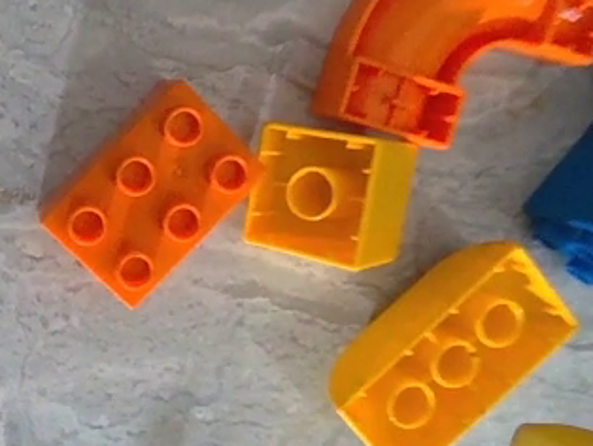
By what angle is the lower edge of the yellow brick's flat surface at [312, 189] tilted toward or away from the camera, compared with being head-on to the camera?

3° toward the camera

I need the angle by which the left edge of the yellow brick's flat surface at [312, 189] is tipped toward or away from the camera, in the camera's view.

16° away from the camera

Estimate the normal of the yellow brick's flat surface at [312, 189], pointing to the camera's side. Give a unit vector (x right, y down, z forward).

x=-0.30, y=-0.02, z=-0.95

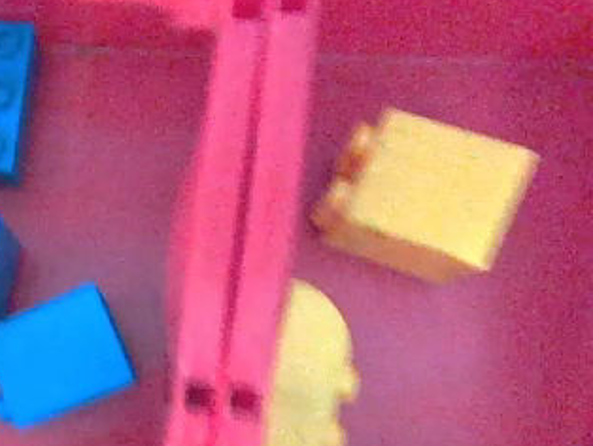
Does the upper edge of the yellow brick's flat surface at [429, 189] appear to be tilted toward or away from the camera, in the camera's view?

away from the camera

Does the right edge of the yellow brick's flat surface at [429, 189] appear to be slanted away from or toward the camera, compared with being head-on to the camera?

away from the camera

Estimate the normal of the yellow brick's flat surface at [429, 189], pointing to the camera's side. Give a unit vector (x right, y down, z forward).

x=0.17, y=-0.21, z=-0.96

